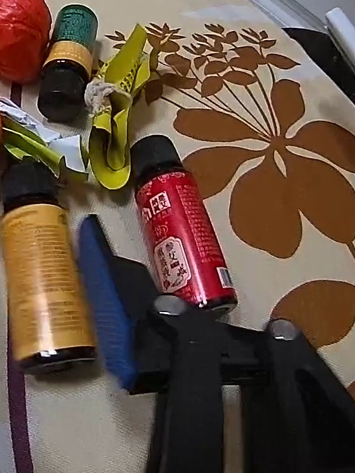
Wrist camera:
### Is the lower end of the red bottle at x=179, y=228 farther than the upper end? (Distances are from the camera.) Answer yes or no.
no

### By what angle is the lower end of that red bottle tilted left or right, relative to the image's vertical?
right by 22 degrees

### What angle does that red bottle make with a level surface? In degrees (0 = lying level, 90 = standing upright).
3 degrees

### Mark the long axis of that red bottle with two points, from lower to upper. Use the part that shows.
x=212, y=318 and x=140, y=138

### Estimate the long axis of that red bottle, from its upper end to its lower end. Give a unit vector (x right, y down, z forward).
[0.35, 0.84, -0.40]

